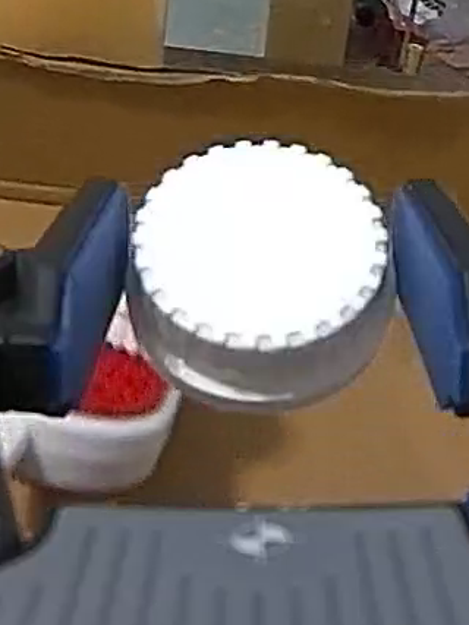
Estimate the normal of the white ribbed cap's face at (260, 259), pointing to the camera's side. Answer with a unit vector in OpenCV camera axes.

[-0.02, -0.56, -0.83]

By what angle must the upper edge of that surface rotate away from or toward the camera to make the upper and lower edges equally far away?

Turn it 37° toward the camera.

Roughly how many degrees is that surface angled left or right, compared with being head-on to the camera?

0°.

